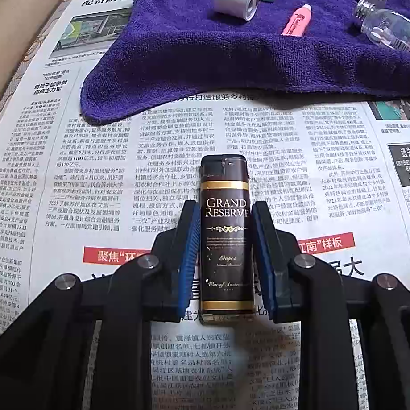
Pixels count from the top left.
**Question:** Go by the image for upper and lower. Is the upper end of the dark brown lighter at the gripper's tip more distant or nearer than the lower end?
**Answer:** more distant

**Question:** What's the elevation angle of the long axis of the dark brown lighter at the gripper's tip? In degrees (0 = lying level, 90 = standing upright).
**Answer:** 1°

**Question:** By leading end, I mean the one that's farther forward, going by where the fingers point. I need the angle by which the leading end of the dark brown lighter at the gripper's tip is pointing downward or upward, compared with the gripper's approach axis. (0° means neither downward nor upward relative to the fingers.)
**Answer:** up by 41°

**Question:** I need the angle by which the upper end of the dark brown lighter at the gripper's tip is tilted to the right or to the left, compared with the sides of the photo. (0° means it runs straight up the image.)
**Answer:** left by 1°

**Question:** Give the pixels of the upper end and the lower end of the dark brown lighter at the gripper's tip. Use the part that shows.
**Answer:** (x=223, y=154) and (x=227, y=321)

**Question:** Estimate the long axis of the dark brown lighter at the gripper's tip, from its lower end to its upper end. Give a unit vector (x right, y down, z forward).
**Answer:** [0.01, -0.94, 0.34]

